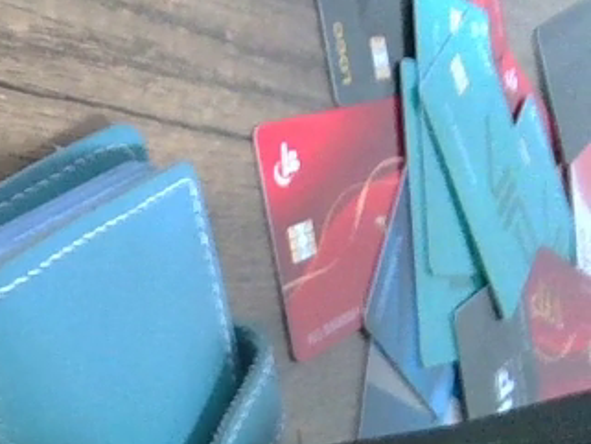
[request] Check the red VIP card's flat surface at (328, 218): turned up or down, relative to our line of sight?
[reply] up
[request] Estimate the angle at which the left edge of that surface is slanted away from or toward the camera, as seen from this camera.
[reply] 62° toward the camera
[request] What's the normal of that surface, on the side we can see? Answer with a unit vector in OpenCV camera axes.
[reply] [0.86, -0.10, -0.51]
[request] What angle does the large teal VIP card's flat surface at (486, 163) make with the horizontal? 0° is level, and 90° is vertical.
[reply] 1°
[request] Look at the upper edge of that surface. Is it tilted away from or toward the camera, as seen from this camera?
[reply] away from the camera
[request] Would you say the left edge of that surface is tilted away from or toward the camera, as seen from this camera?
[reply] toward the camera
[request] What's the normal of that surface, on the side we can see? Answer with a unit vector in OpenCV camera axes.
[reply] [0.85, -0.12, -0.51]
